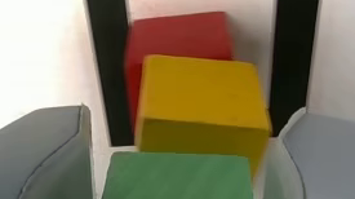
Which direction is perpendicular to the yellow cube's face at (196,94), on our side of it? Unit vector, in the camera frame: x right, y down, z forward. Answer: (0.10, -0.81, -0.58)
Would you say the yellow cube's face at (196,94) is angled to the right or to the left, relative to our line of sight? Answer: right
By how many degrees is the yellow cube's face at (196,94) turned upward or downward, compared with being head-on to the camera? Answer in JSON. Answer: {"direction": "up", "degrees": 55}
